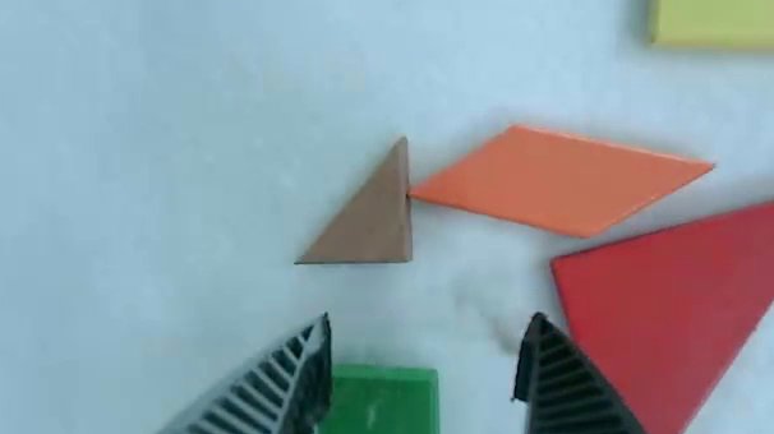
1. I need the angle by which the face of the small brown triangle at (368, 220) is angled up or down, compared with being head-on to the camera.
Up by 5 deg.
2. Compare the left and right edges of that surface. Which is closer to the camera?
The right edge.
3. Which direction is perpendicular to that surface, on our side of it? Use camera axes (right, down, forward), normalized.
x=-0.39, y=-0.08, z=-0.92
